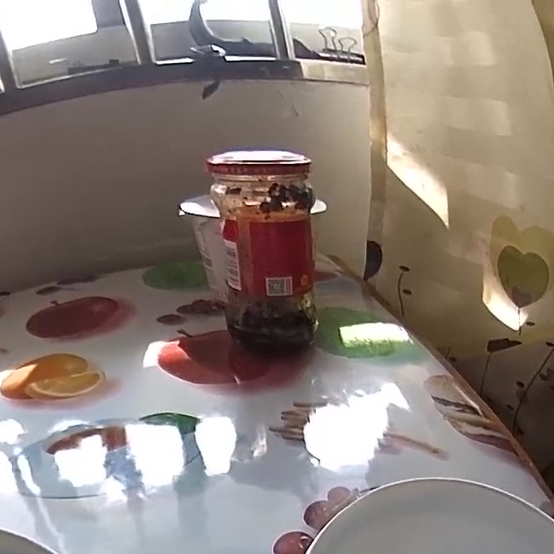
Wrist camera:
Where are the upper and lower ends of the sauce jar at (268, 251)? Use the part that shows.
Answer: (258, 150) and (273, 353)
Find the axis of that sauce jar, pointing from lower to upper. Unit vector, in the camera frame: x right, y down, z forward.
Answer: (-0.01, -0.95, -0.33)
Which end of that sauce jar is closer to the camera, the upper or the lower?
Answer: Upper
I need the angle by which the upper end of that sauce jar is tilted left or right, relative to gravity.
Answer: 0°
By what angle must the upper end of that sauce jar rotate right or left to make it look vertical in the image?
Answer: Turn it 4° right
